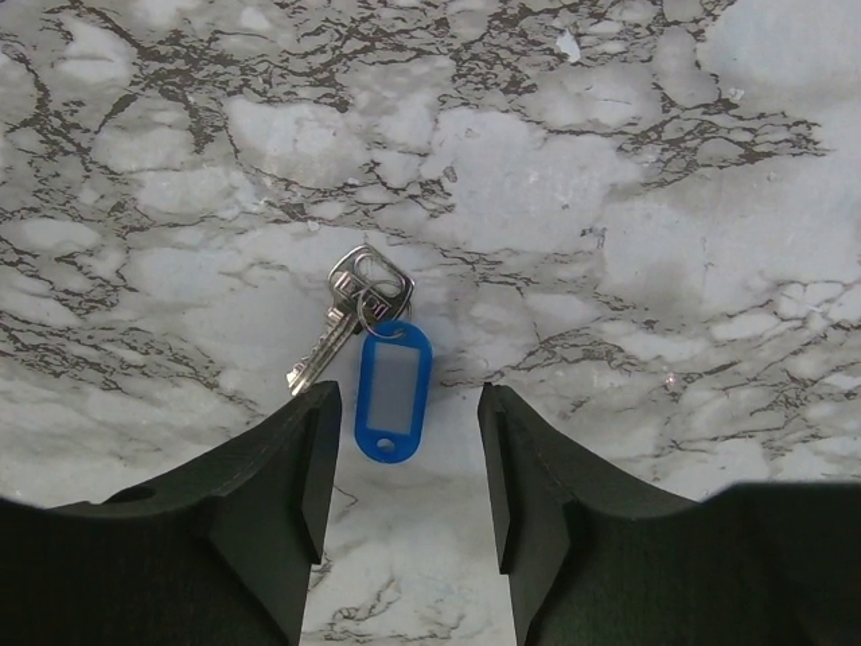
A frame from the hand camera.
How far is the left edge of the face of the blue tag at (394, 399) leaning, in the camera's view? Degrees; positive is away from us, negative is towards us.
-2

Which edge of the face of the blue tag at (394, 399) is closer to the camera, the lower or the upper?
Upper

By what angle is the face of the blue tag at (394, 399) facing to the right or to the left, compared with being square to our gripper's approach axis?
8 degrees right

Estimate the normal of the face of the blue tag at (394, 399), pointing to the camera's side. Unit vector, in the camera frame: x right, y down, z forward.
x=0.10, y=0.22, z=-0.97

